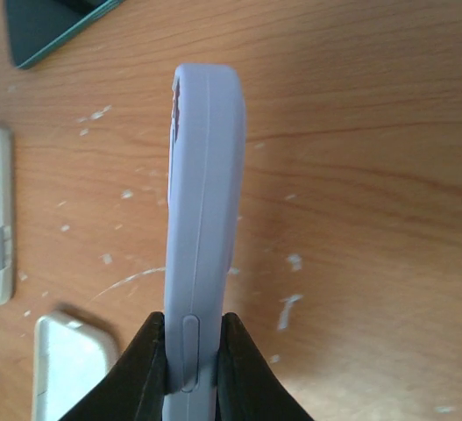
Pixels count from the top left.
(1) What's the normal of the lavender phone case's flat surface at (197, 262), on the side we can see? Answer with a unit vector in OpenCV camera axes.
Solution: [0.19, 0.28, -0.94]
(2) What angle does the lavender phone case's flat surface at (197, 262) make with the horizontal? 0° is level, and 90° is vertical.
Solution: 41 degrees.
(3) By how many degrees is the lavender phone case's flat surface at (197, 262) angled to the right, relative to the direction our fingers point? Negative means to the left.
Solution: 5
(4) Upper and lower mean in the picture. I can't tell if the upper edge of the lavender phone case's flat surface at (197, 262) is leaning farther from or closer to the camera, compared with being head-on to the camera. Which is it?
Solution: Closer to the camera.
